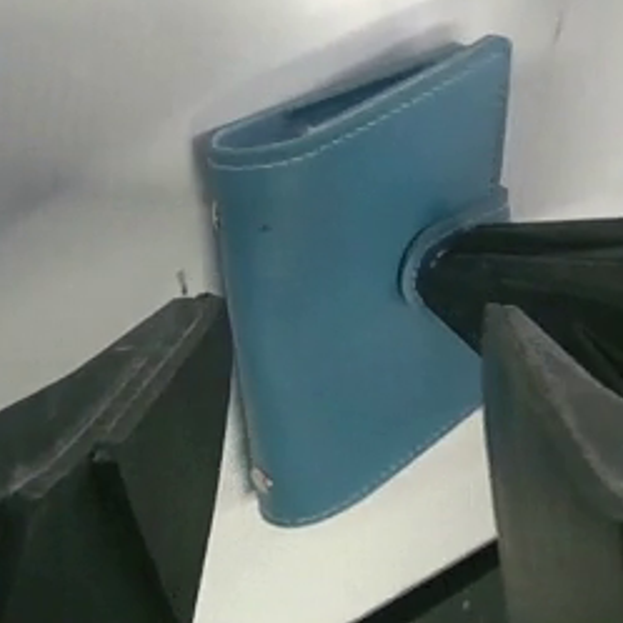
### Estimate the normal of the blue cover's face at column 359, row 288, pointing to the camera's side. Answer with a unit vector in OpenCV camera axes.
(0.60, 0.46, -0.65)

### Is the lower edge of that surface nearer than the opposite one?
No

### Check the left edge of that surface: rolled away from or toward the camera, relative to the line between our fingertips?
Toward

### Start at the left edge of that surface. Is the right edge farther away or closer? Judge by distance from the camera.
Farther away

